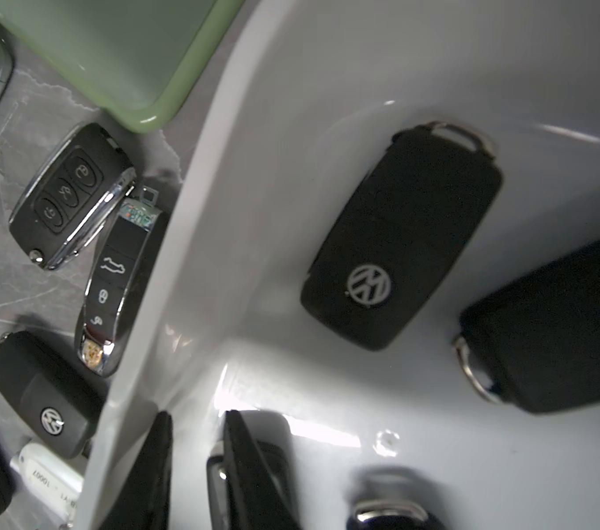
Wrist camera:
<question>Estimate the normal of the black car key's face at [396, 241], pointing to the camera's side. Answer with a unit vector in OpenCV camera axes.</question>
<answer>(0.07, 0.11, -0.99)</answer>
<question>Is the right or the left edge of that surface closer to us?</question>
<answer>The left edge.</answer>
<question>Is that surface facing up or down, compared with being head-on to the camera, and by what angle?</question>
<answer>Down by 3°.</answer>
